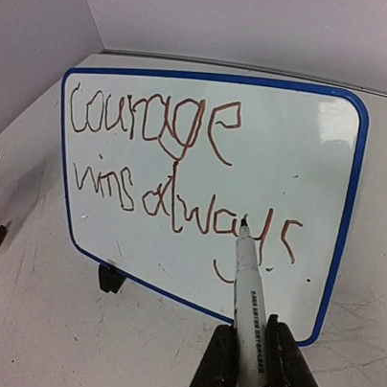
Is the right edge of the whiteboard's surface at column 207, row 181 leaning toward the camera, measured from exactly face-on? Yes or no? Yes.
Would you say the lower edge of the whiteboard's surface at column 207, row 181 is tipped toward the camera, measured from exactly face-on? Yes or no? No.
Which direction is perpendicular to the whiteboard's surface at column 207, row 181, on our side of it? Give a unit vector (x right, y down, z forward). (-0.54, 0.28, -0.79)
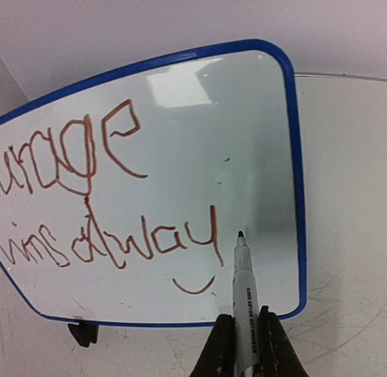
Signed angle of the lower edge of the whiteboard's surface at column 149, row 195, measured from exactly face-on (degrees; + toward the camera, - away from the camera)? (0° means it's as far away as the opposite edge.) -29
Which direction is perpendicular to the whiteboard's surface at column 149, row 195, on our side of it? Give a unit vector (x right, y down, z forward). (-0.16, 0.45, -0.88)
